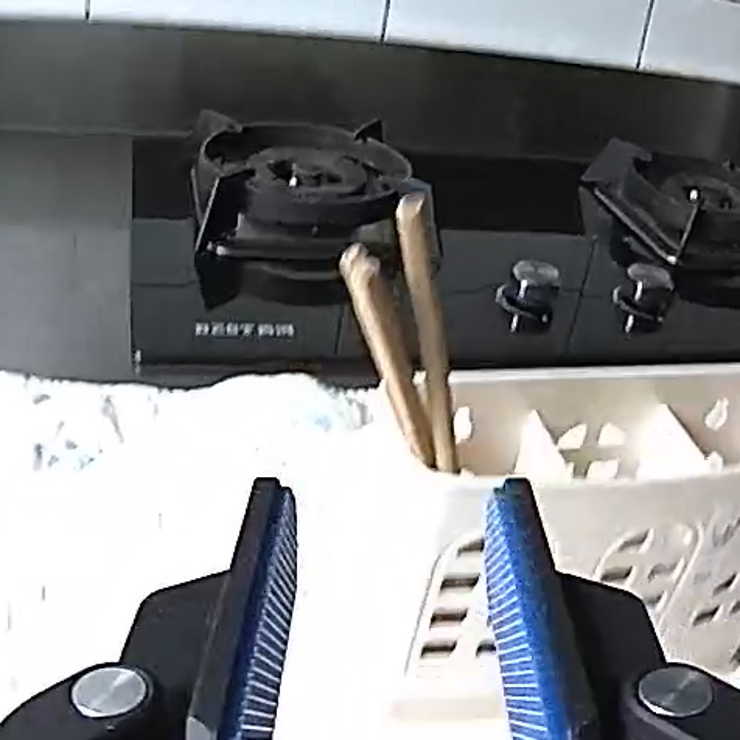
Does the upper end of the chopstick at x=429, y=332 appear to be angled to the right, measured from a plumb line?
Nope
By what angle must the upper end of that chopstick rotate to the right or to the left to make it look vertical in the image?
Turn it to the right by 8°
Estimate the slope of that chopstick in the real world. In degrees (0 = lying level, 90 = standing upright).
70°
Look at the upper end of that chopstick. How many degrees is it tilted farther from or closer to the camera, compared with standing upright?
Closer to the camera by 15°
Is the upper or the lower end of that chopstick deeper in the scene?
The lower end
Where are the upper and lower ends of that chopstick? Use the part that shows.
x=409, y=192 and x=449, y=472
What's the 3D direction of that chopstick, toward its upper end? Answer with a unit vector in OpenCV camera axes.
(-0.15, -0.72, -0.67)
